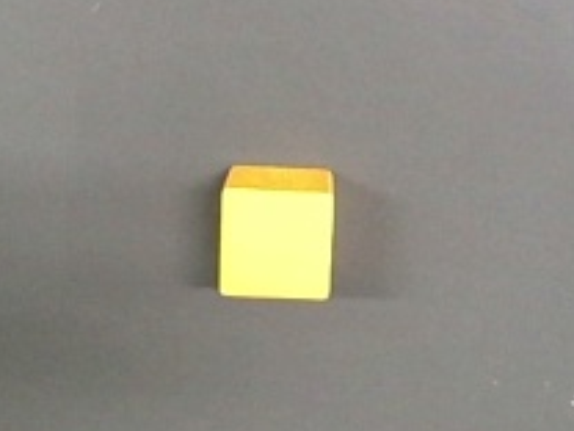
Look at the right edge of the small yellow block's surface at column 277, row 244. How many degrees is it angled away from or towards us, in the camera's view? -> away from us by 1°
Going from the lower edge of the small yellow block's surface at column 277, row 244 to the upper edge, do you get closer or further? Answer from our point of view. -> closer
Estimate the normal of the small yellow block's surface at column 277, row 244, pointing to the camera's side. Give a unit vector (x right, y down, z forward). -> (0.03, 0.22, -0.98)
